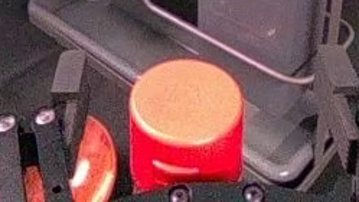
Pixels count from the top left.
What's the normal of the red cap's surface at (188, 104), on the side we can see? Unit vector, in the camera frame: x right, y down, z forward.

(0.00, -0.74, -0.67)

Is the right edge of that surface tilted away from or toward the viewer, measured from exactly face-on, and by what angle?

1 degree away

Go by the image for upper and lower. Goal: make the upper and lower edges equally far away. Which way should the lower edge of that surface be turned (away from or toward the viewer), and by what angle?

turn it 48 degrees away from the viewer

